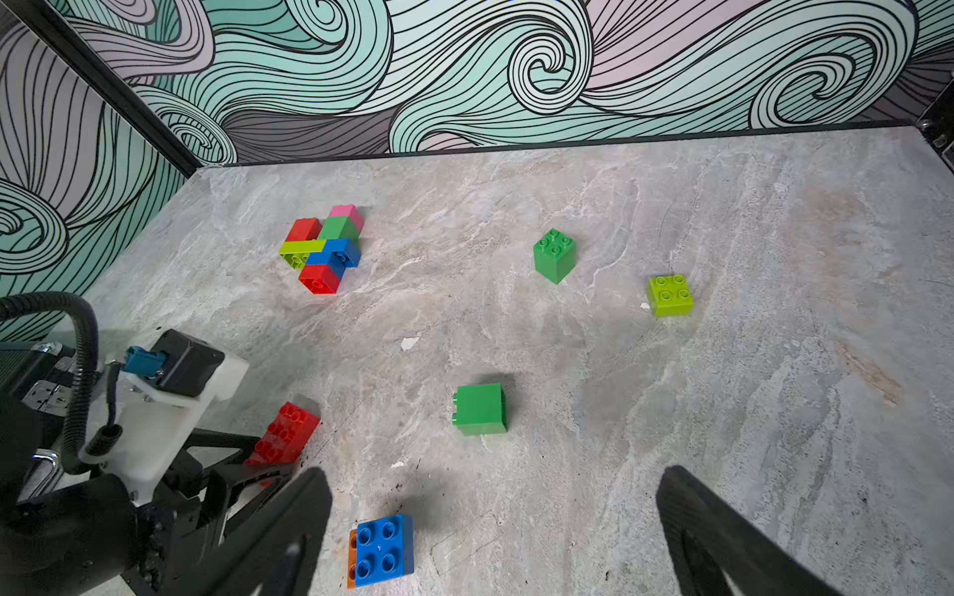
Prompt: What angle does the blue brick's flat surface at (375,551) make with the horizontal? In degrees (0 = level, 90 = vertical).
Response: 9°

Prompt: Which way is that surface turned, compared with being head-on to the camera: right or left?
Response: Left

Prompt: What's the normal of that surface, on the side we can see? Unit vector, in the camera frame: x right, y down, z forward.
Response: (-0.12, -0.44, -0.89)

